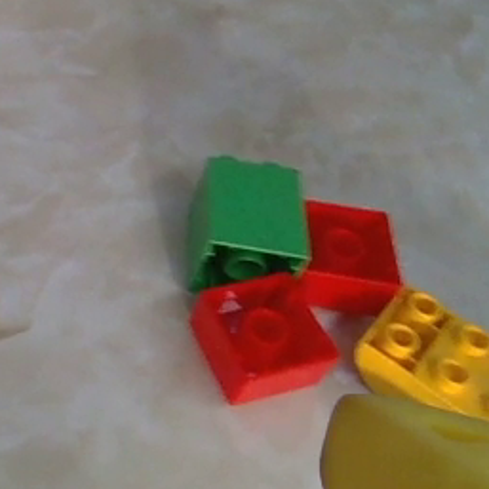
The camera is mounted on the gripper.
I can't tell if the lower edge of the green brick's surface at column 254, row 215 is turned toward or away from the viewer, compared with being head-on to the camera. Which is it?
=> toward the viewer
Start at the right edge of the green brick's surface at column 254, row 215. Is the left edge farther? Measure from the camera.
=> no
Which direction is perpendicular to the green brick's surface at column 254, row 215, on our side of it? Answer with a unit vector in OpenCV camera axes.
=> [0.26, -0.59, -0.77]
